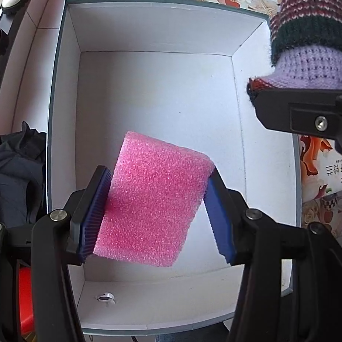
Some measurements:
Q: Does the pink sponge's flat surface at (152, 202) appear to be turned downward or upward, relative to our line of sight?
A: Down.
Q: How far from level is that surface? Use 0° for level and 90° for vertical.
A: 10 deg.
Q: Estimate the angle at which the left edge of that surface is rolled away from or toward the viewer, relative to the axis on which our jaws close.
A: Toward by 4 deg.
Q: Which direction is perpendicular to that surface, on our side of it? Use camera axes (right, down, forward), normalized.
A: x=0.15, y=0.20, z=-0.97
